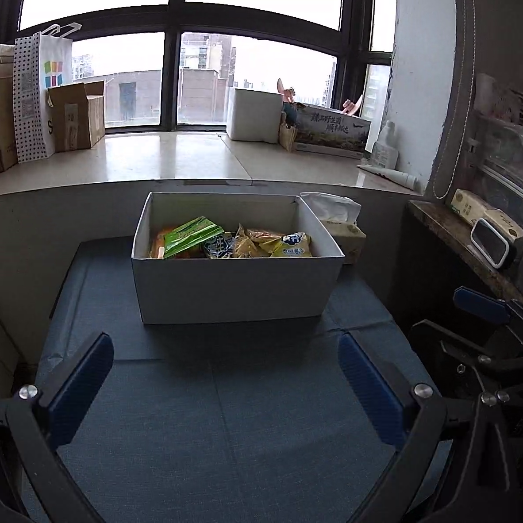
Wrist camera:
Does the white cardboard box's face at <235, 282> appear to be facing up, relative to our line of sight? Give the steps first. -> Normal (right, down, forward): (0.22, 0.61, -0.76)
Result: No
